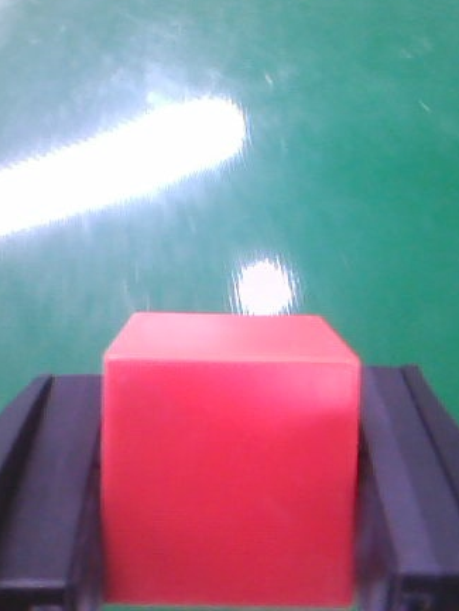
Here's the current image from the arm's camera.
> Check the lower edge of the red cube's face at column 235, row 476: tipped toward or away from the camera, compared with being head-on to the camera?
Away
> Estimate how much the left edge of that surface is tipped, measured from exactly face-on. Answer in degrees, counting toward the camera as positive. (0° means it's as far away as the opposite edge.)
4
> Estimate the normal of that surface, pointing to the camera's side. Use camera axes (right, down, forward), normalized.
(0.06, 0.25, -0.97)
